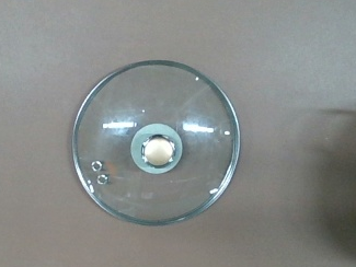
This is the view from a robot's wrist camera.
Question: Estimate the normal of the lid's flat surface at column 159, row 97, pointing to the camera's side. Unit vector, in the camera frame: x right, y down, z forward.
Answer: x=0.16, y=0.09, z=-0.98

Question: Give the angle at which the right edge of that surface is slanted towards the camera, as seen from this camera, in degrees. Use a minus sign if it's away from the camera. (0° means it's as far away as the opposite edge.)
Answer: -7

